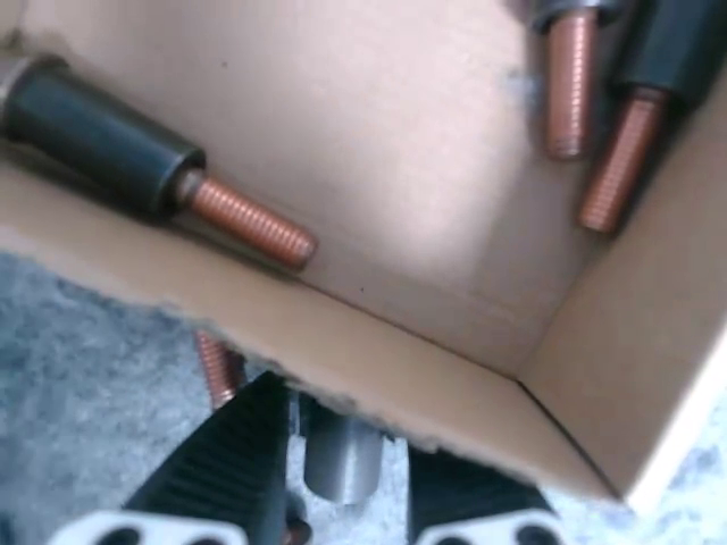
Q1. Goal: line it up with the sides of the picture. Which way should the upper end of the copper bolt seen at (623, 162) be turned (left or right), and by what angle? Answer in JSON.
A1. {"turn": "left", "degrees": 25}

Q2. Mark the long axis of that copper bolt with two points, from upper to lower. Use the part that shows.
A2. (656, 90) and (591, 228)

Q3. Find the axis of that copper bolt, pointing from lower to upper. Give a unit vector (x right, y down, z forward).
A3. (0.34, -0.91, -0.22)

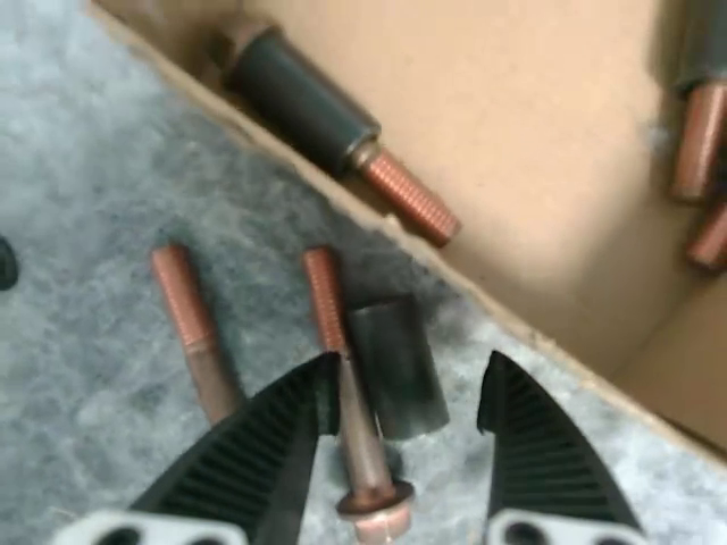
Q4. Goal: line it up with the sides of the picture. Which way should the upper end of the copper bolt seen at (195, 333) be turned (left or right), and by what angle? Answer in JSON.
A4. {"turn": "right", "degrees": 21}

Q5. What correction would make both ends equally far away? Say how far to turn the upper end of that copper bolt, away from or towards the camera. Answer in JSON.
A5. {"turn": "towards", "degrees": 4}

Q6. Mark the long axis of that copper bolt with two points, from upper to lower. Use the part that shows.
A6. (163, 246) and (227, 418)

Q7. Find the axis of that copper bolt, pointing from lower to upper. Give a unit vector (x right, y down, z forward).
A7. (-0.37, -0.93, 0.06)

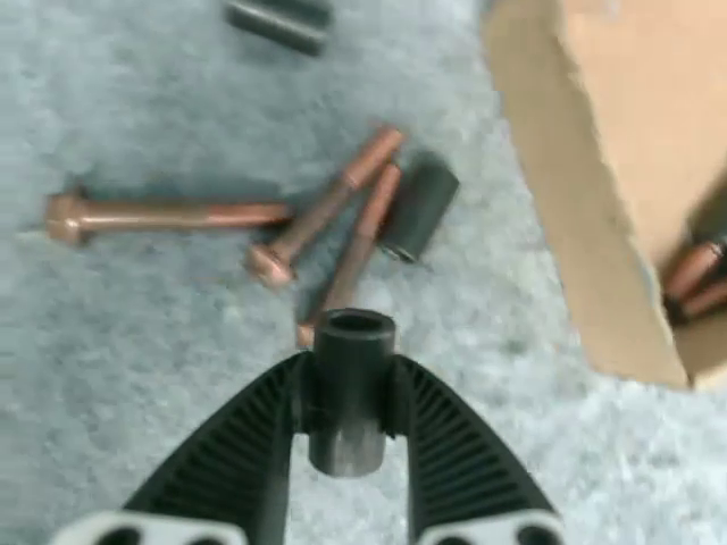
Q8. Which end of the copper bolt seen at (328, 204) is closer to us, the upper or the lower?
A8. lower

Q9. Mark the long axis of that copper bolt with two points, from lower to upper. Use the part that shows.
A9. (258, 278) and (398, 130)

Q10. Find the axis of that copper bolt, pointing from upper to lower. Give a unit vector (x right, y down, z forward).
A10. (-0.64, 0.73, -0.24)

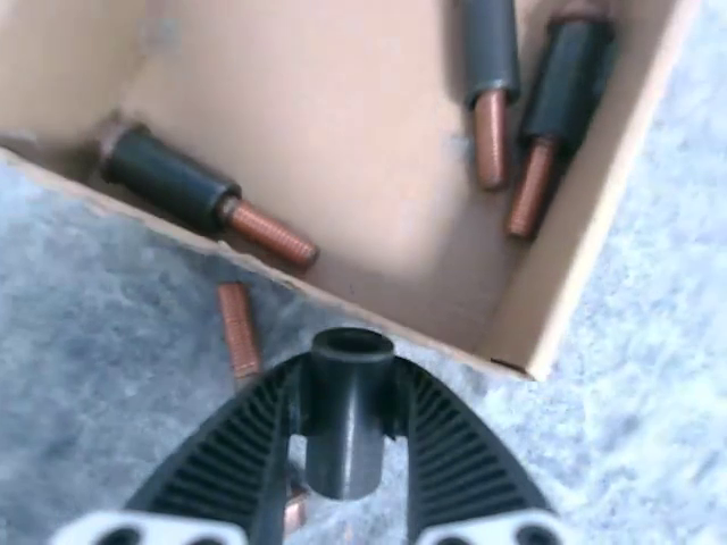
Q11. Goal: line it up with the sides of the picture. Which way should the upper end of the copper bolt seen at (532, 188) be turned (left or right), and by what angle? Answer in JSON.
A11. {"turn": "left", "degrees": 16}

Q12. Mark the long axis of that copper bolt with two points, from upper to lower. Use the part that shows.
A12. (547, 138) and (518, 237)

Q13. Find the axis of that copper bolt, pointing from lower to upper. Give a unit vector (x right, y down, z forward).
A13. (0.26, -0.96, -0.07)

